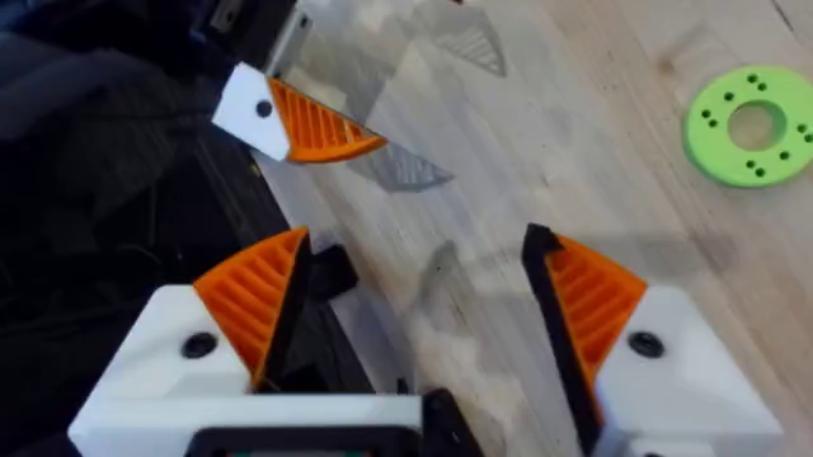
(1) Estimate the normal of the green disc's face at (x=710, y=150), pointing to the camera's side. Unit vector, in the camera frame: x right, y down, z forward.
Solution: x=-0.31, y=0.04, z=-0.95
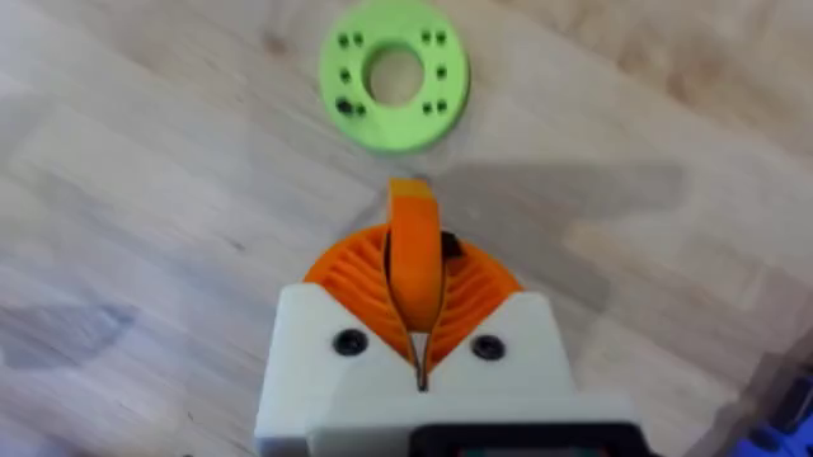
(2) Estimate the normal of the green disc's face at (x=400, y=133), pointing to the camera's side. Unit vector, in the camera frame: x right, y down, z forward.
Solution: x=-0.07, y=0.14, z=-0.99
